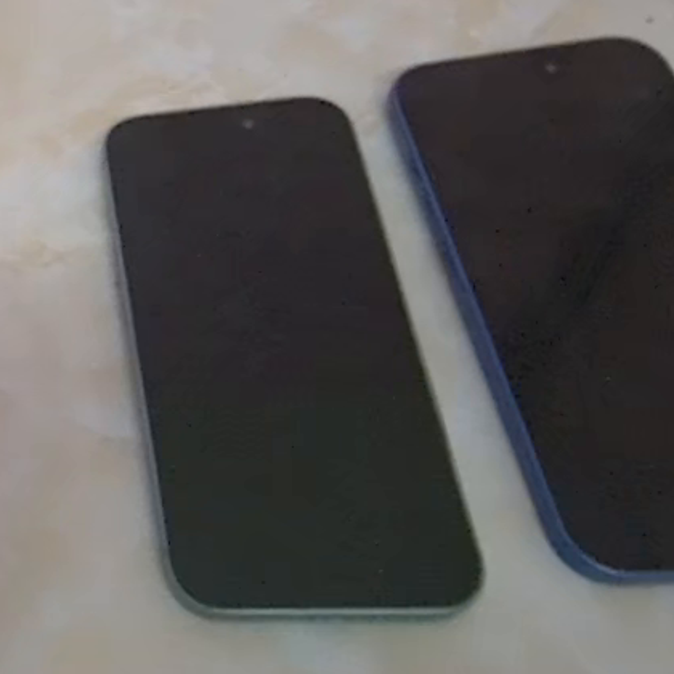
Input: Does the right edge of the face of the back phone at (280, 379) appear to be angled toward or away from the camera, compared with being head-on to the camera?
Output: away
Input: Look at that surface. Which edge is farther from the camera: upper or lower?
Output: upper
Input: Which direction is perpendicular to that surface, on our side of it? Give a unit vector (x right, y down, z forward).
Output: (0.20, -0.47, -0.86)
